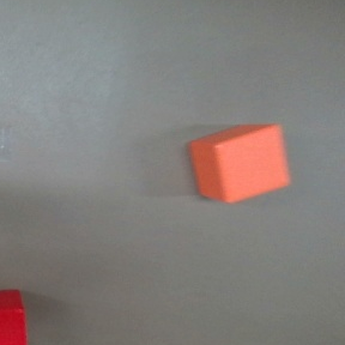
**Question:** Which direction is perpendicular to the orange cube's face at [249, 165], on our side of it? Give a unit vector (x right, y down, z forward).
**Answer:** (0.37, 0.11, -0.92)

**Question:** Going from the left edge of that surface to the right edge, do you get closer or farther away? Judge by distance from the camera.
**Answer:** farther away

